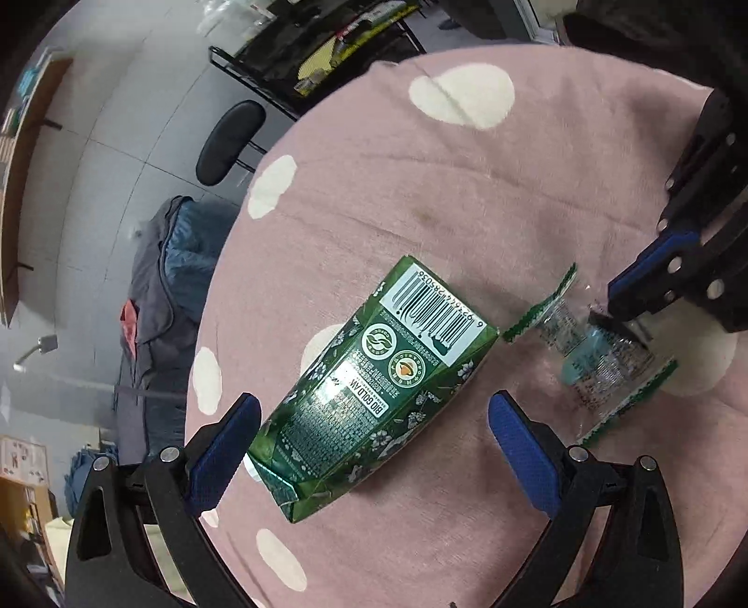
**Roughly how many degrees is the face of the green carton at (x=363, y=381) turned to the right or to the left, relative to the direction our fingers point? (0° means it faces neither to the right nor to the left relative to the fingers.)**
left by 24 degrees

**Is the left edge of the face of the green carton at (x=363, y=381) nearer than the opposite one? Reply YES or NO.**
NO

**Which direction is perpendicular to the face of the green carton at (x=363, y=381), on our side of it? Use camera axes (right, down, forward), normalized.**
[-0.37, -0.18, -0.91]

